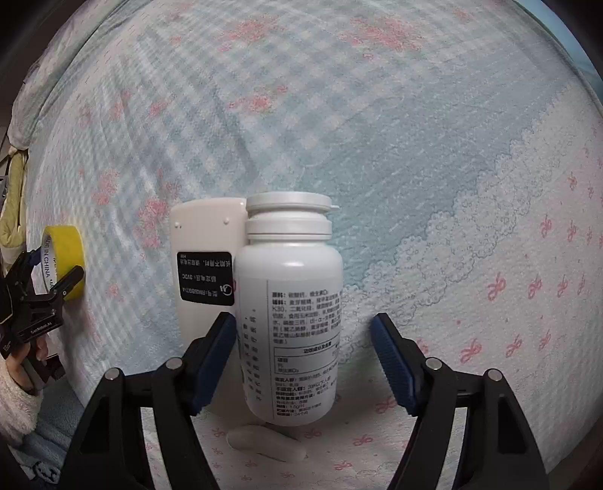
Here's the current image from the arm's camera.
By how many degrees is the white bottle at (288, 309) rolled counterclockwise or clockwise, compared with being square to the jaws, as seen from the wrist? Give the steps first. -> Ends: upper (291, 191); lower (288, 426)
Axis, lower to upper (right, down, forward): (0.02, -1.00, -0.01)
Fingers: (0.00, -0.20, 0.98)
Result: 1 degree CW
